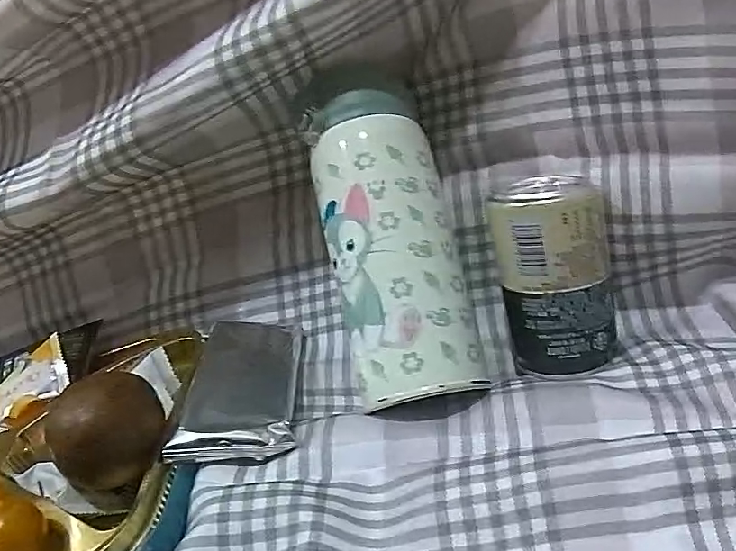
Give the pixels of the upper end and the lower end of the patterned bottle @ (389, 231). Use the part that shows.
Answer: (346, 63) and (429, 402)
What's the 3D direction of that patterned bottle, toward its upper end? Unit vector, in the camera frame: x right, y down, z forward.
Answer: [-0.21, -0.93, 0.29]
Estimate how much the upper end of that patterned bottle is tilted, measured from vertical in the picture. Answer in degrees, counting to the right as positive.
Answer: -14
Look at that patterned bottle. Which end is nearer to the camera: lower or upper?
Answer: the lower end
